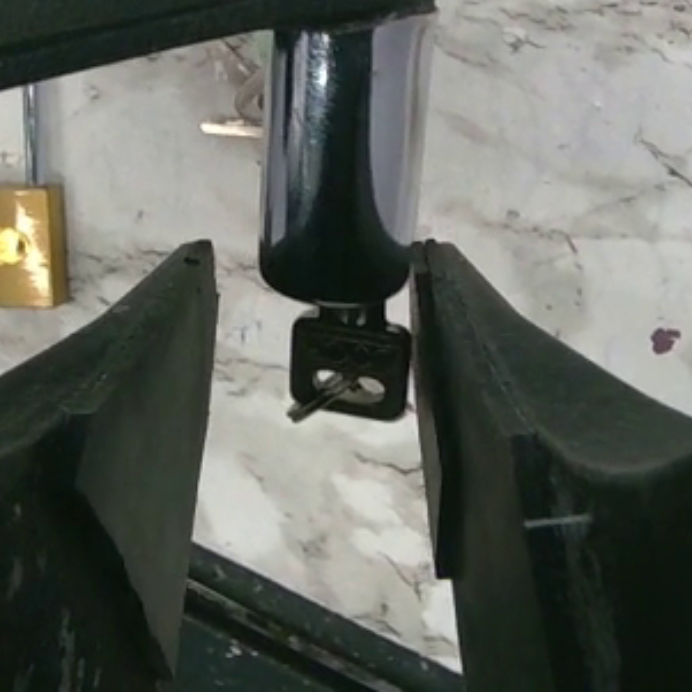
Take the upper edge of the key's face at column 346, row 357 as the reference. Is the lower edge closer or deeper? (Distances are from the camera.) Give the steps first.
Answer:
Normal (right, down, forward): (-0.13, 0.53, -0.84)
Result: Deeper.
